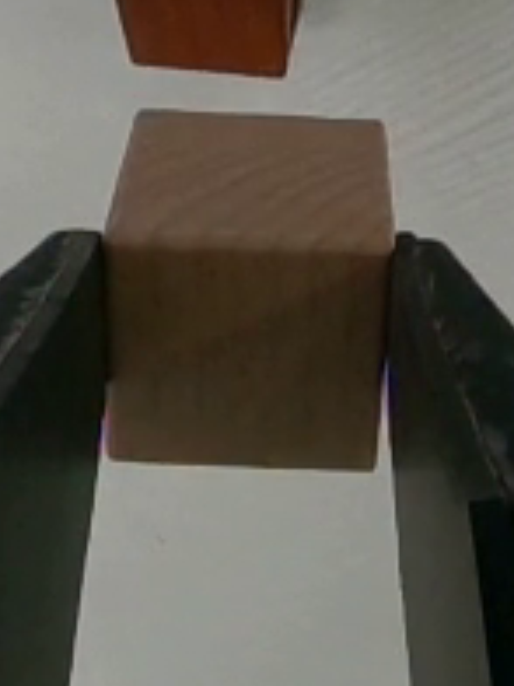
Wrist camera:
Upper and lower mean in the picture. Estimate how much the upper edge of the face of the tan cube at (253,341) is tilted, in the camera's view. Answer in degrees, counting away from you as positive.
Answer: -32
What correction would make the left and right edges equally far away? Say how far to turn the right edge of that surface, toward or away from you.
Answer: Turn it away from me by 2°.
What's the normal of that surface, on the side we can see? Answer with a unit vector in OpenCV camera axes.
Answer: x=-0.03, y=0.53, z=-0.85
